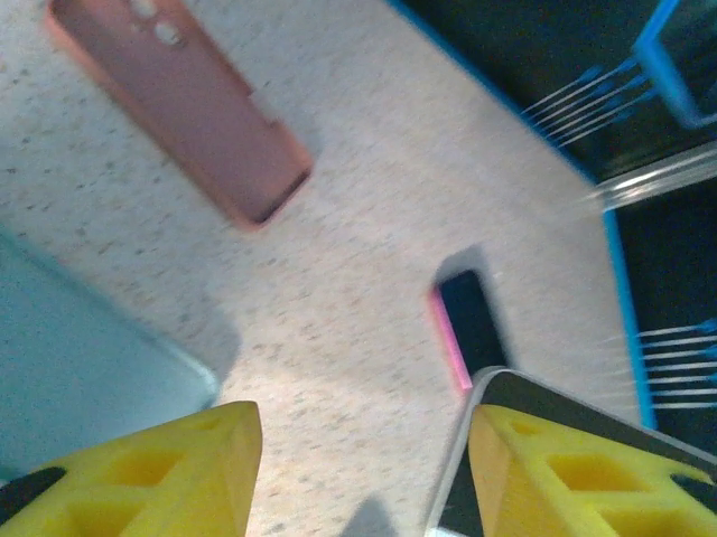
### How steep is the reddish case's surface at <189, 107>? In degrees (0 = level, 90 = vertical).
0 degrees

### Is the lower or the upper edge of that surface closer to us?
lower

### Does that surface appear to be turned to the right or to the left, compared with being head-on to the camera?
right

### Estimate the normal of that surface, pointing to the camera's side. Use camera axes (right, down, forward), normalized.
(0.66, -0.25, -0.71)

